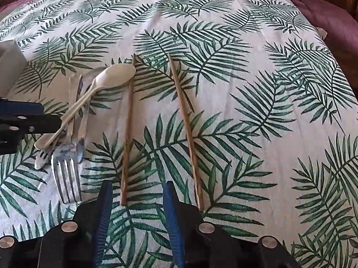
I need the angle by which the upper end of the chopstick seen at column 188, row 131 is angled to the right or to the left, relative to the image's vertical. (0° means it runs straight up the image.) left by 12 degrees
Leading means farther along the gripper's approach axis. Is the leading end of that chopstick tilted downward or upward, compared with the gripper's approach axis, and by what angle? up by 42 degrees
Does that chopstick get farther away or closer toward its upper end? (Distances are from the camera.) farther away
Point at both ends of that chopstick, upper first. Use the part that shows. column 169, row 53 and column 202, row 211
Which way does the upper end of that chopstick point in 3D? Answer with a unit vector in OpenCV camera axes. (-0.15, -0.83, 0.53)
